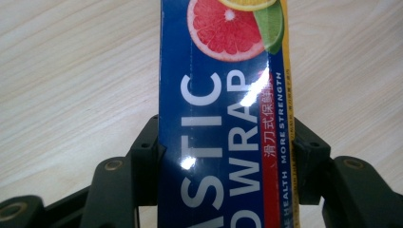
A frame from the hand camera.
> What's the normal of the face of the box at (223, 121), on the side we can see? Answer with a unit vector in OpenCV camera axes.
(-0.01, -0.15, -0.99)
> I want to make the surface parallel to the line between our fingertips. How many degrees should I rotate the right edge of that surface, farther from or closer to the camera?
turn it 1 degree farther from the camera
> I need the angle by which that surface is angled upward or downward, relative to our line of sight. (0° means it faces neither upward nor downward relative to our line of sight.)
7 degrees up
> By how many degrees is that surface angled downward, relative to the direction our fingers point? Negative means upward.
-26
